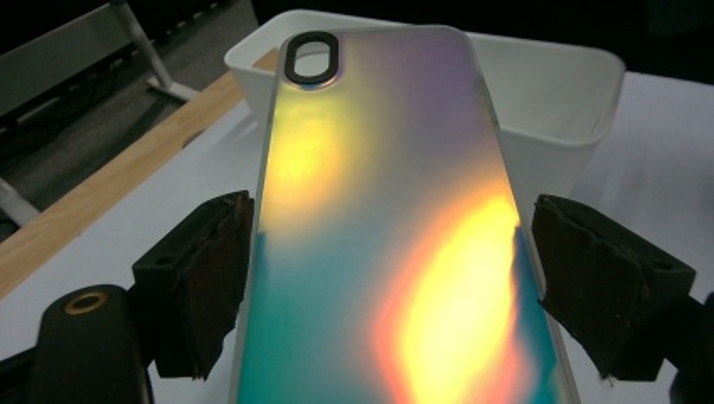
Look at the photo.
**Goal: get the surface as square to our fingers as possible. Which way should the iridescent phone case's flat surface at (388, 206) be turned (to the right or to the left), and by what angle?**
turn it to the right by 2 deg

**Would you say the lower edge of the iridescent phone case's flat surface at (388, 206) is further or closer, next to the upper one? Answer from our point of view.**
closer

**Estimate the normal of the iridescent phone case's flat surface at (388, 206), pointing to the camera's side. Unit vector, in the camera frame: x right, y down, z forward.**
[-0.02, -0.46, -0.89]

